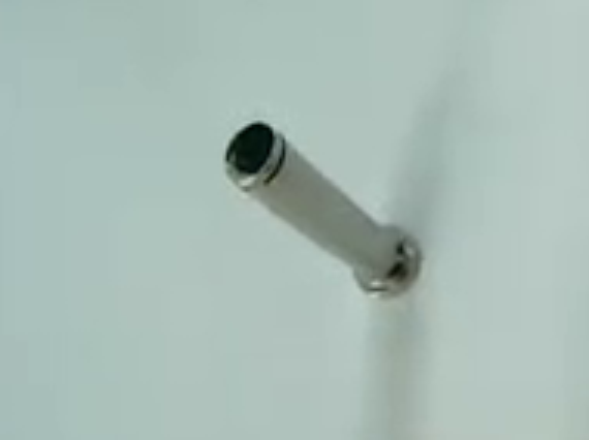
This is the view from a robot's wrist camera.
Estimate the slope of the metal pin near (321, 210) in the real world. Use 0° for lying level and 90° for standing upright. 89°
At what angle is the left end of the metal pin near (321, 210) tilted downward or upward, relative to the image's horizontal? 38° up
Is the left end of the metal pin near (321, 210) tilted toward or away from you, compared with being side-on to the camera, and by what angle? 54° toward
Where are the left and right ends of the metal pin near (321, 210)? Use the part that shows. (232, 138) and (413, 280)
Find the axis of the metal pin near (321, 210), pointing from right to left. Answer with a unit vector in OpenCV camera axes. [-0.53, -0.36, -0.77]
